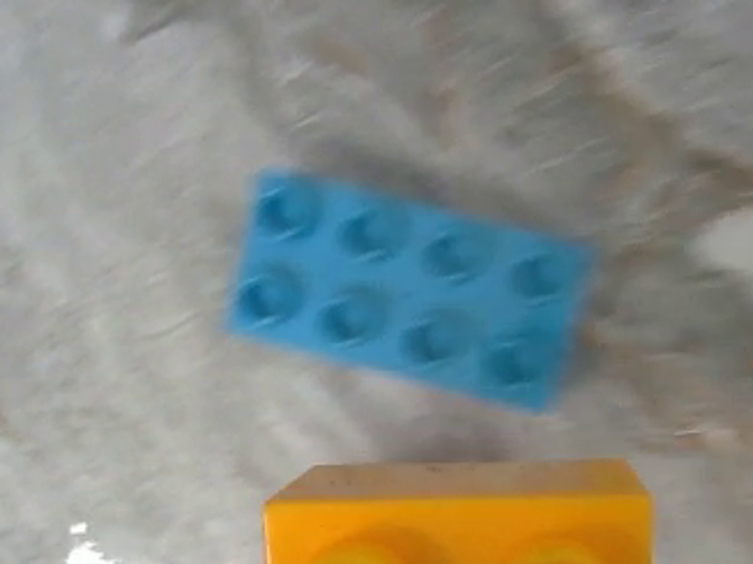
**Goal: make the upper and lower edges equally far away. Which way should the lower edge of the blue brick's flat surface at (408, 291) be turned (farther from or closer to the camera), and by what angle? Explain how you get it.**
Normal (right, down, forward): x=-0.17, y=-0.11, z=-0.98
Result: Turn it farther from the camera by 6 degrees.

